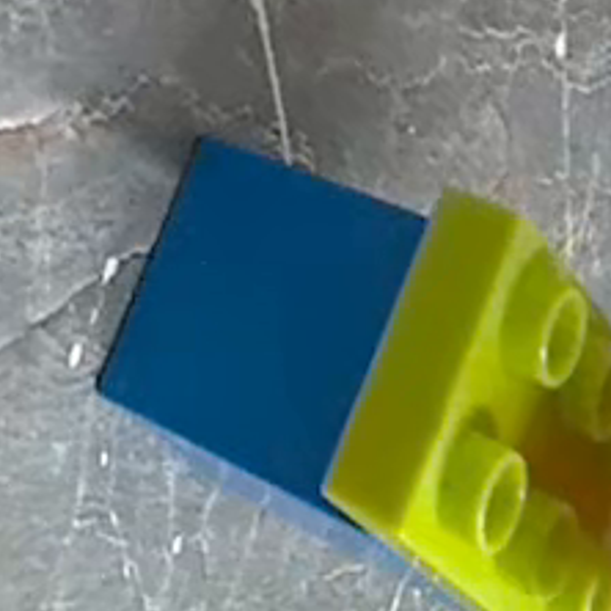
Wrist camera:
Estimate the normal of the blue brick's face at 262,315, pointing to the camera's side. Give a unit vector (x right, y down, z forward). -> [-0.33, -0.26, -0.91]
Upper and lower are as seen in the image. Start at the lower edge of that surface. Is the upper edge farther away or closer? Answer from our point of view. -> farther away
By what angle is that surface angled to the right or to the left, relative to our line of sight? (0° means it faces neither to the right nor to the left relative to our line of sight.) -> to the left by 21 deg
